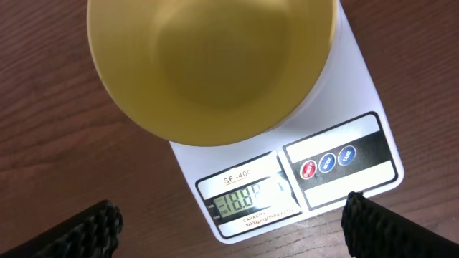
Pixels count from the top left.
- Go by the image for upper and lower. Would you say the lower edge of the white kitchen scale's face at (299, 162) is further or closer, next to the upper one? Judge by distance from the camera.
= Further
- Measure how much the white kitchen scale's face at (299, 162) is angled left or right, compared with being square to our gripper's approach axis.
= Left by 5°
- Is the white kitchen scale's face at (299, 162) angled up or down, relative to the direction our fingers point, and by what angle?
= Up by 15°
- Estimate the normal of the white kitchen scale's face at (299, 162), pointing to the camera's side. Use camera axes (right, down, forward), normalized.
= x=-0.10, y=0.18, z=-0.98
